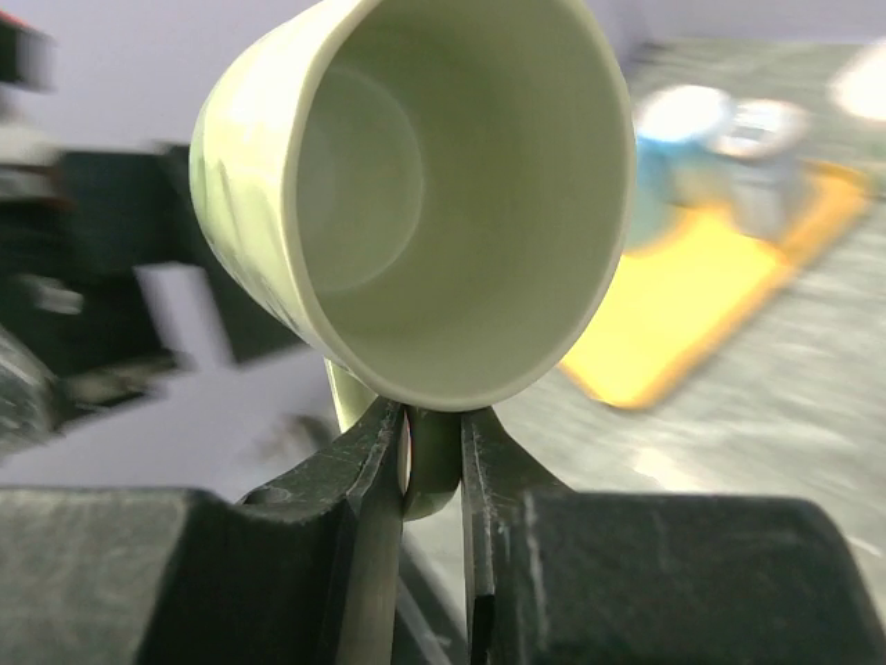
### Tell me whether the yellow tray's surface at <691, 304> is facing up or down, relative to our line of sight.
Up.

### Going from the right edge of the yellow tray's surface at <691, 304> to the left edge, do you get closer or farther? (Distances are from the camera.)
Farther.

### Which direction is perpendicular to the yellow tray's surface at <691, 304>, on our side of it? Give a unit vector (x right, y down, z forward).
(-0.55, -0.53, -0.64)

